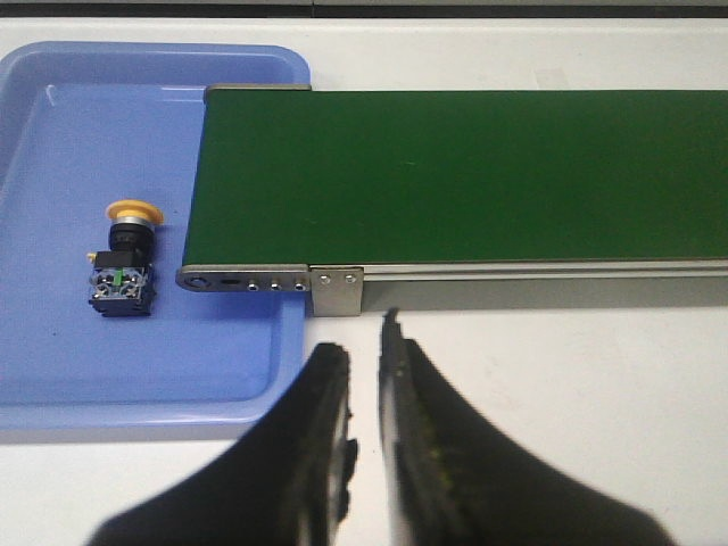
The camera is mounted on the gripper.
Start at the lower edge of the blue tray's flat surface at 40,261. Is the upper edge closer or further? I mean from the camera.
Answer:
Further
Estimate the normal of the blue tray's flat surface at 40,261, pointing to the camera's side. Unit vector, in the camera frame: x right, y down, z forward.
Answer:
[0.03, -0.47, -0.88]
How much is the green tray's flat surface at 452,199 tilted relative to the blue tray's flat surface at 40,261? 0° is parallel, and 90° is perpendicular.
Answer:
1 degree
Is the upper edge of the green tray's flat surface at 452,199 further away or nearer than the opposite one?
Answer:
Further away
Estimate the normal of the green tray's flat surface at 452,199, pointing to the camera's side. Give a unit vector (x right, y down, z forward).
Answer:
[0.02, -0.48, -0.88]
